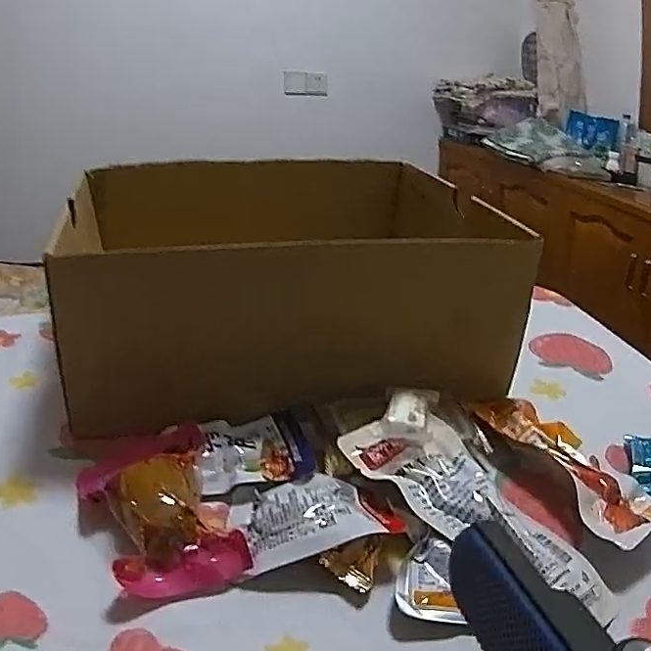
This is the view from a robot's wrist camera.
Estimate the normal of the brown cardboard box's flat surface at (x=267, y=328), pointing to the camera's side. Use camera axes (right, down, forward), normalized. (0.27, 0.47, -0.84)
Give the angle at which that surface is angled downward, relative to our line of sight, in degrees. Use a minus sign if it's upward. 29
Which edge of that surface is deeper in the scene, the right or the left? right
